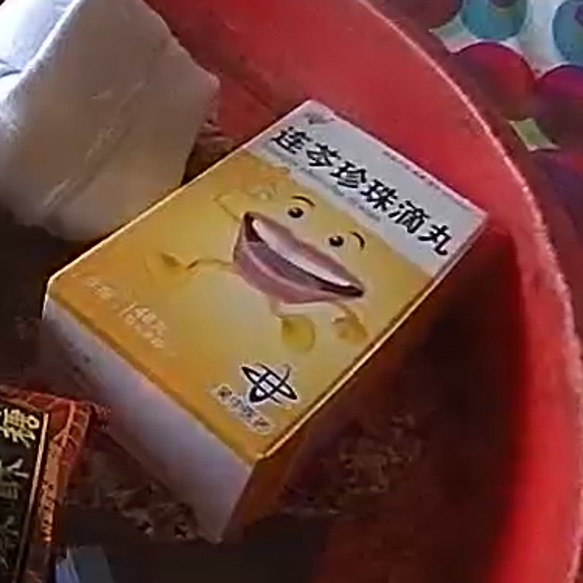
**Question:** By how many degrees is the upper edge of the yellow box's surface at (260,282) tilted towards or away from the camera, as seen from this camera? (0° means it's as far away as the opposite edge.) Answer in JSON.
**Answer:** {"direction": "away", "degrees": 42}

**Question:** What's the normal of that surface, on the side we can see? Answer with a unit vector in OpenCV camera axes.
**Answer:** [0.24, -0.65, -0.72]

